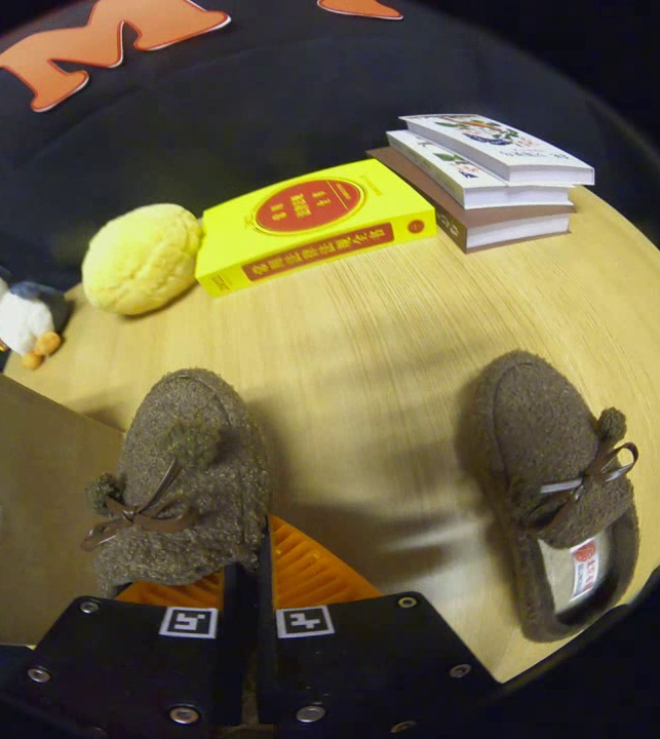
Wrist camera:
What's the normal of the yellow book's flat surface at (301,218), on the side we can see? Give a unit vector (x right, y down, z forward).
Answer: x=-0.23, y=-0.44, z=-0.87
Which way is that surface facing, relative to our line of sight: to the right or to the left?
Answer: left
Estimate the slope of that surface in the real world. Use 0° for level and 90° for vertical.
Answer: 1°
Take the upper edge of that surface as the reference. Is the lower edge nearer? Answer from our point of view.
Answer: yes
